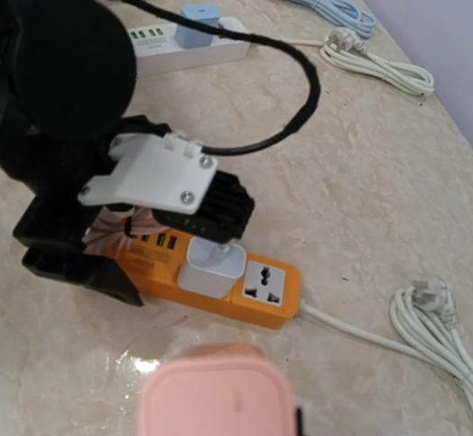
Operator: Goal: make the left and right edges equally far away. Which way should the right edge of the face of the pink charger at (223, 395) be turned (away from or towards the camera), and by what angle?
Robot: Turn it away from the camera by 1 deg.
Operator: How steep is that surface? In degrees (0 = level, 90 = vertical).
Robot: 19 deg.
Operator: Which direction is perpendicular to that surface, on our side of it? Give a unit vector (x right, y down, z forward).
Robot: x=0.01, y=-0.39, z=-0.92
